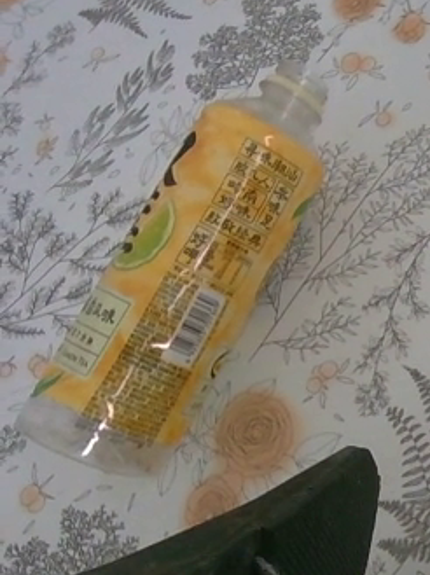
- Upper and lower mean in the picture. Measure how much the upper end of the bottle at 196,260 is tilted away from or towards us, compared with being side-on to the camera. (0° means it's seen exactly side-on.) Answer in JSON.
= {"direction": "away", "degrees": 7}
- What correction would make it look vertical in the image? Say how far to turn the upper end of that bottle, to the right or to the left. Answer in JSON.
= {"turn": "left", "degrees": 29}
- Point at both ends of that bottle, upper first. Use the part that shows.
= 304,67 and 83,463
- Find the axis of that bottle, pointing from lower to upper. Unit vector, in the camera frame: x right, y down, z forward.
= x=0.46, y=-0.88, z=0.09
